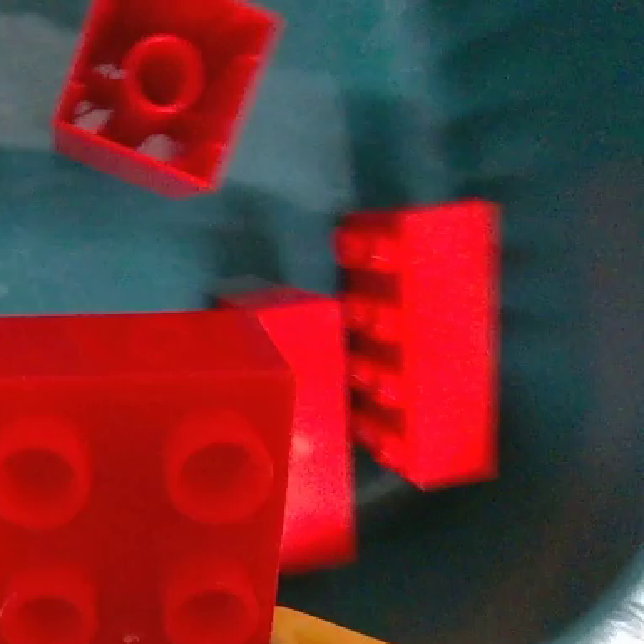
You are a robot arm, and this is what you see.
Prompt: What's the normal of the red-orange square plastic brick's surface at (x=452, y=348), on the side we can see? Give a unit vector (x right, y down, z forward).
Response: [0.38, 0.12, -0.92]

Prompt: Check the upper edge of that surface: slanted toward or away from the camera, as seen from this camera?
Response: Toward the camera

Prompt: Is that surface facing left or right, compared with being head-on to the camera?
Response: Right

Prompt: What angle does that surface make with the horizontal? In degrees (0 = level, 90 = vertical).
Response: 3 degrees

